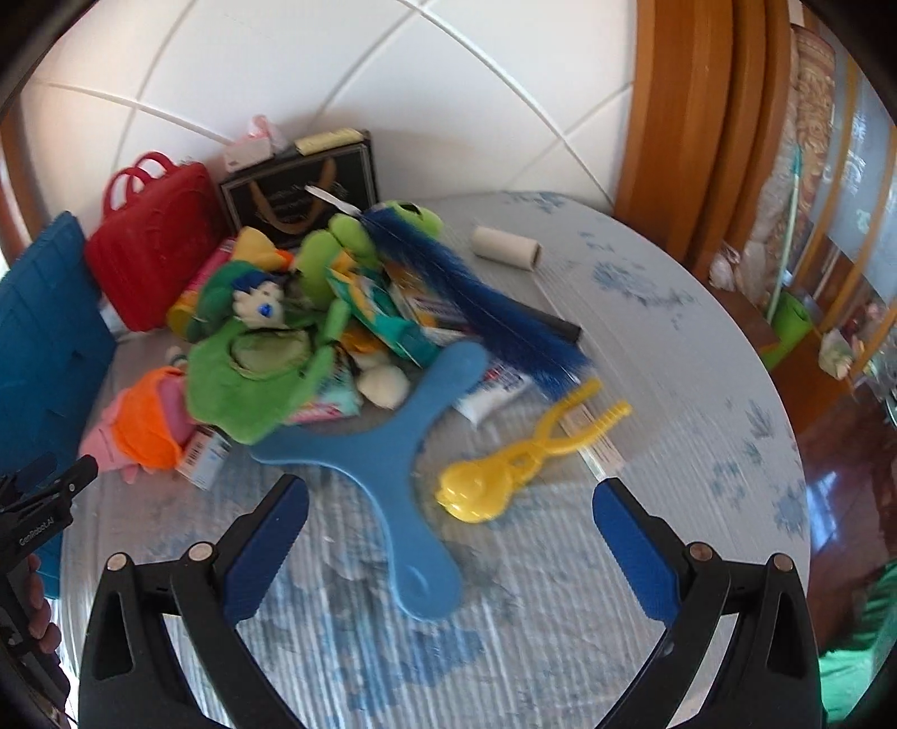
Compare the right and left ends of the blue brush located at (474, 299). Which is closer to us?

the right end

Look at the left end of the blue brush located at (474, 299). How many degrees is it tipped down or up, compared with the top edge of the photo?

up by 40°

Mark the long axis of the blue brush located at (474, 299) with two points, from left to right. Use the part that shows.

(362, 212) and (580, 393)

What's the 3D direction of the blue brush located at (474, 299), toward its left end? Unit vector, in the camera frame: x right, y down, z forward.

(-0.72, -0.66, 0.22)

